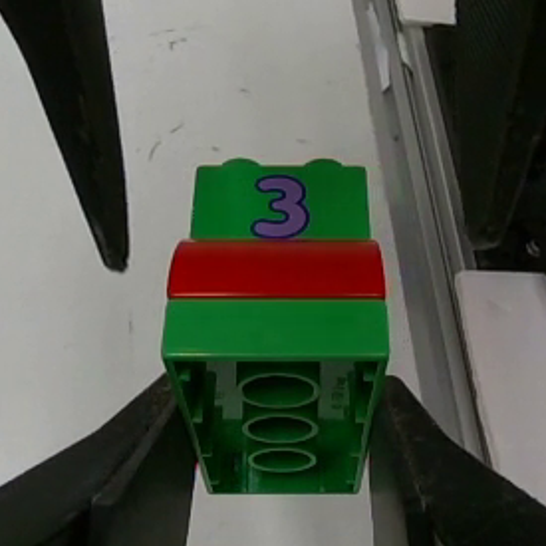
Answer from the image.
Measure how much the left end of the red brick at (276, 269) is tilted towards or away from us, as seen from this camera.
away by 2 degrees
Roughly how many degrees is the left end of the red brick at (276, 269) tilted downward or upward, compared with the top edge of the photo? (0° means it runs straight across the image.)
up by 1 degree
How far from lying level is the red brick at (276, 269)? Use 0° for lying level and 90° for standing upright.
12 degrees
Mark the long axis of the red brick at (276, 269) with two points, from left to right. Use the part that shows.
(167, 267) and (384, 272)
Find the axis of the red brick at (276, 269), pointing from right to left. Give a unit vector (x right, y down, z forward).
[-1.00, -0.02, 0.04]
